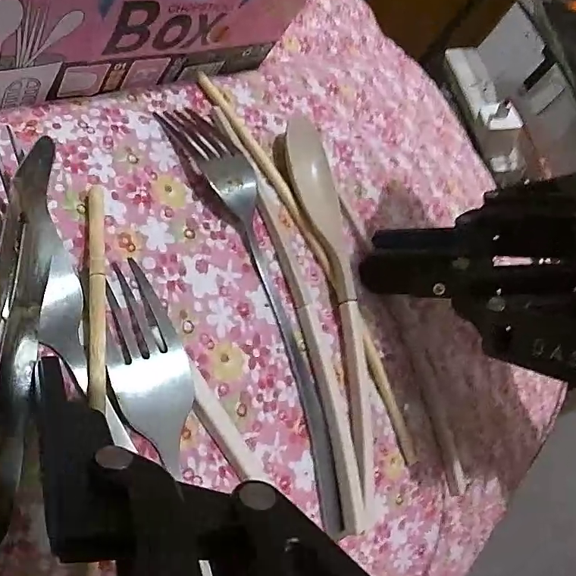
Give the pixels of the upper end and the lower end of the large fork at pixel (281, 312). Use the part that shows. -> (182, 99) and (341, 537)
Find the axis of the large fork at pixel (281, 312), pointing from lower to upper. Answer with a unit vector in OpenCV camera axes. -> x=-0.39, y=-0.92, z=0.01
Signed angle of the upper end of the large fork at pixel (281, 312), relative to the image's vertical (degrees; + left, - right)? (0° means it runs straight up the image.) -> 20
